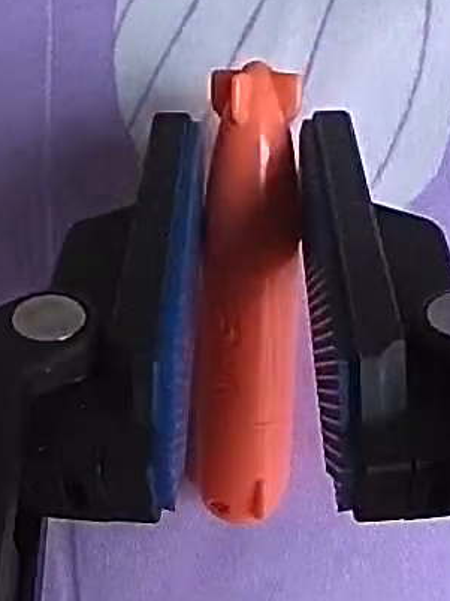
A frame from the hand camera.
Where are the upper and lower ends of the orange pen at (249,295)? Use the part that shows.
(255,63) and (242,524)
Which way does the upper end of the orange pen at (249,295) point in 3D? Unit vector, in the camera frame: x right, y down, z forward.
(0.02, -0.92, -0.39)
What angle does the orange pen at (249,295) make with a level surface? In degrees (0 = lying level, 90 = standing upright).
23 degrees
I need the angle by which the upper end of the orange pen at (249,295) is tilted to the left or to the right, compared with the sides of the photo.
2 degrees right
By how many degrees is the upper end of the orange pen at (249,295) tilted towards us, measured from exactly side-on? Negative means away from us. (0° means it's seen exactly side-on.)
24
